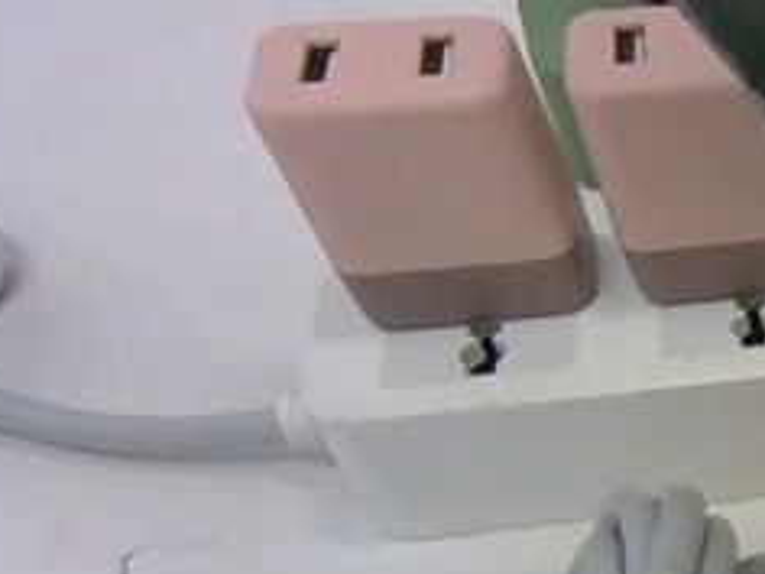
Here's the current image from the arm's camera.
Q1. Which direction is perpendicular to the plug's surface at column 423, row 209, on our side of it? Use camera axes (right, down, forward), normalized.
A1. (-0.14, 0.61, -0.78)

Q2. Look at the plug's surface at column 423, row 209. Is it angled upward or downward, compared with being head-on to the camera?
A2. downward

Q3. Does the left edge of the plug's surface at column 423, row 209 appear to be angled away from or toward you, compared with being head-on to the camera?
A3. away from me

